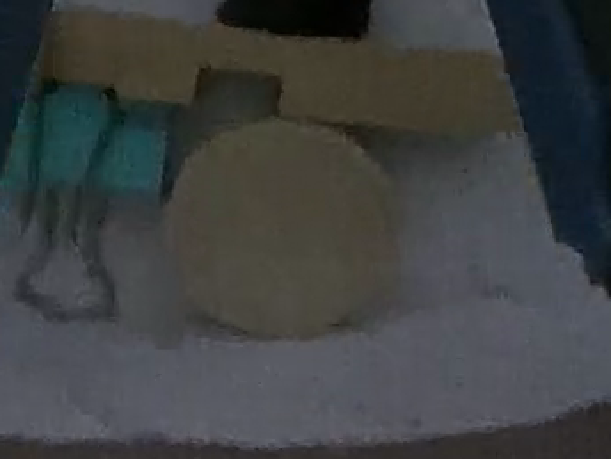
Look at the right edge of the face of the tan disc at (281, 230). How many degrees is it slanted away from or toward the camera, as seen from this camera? 4 degrees away
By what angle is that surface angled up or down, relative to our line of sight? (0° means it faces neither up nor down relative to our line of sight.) 13 degrees down
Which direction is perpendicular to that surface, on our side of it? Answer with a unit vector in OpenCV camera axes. (0.08, 0.23, -0.97)
